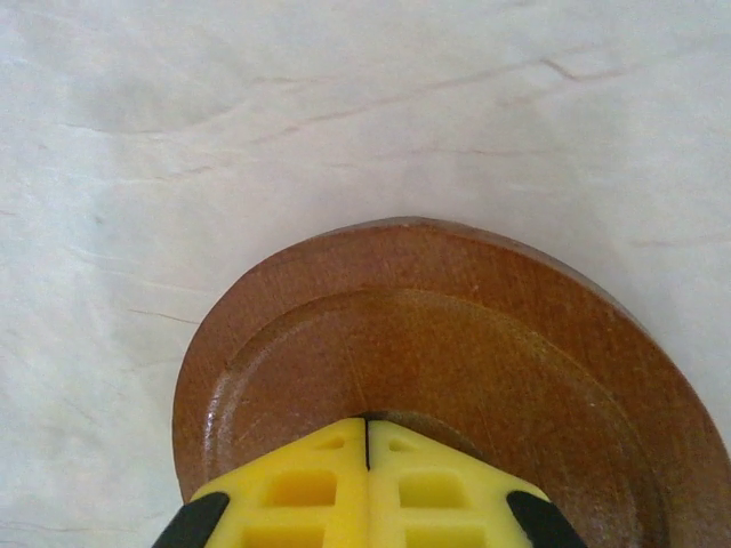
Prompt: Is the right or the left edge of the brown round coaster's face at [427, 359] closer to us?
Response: right

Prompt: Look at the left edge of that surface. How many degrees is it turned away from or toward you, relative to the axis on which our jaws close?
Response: away by 17°

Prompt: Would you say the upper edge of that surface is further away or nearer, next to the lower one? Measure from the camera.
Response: nearer

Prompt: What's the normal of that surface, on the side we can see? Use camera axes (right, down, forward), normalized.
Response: (-0.29, 0.29, -0.91)

